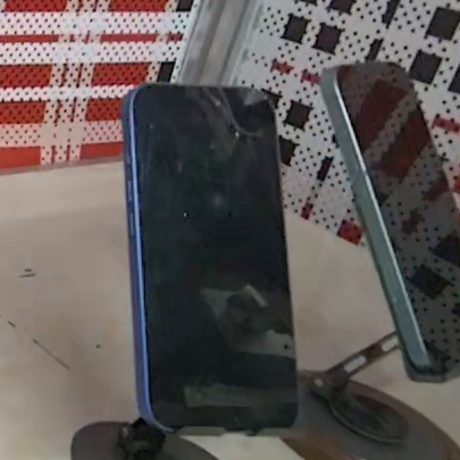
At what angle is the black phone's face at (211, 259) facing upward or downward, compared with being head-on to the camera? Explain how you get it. Normal (right, down, forward): x=0.62, y=-0.11, z=-0.78
Result: up by 6 degrees
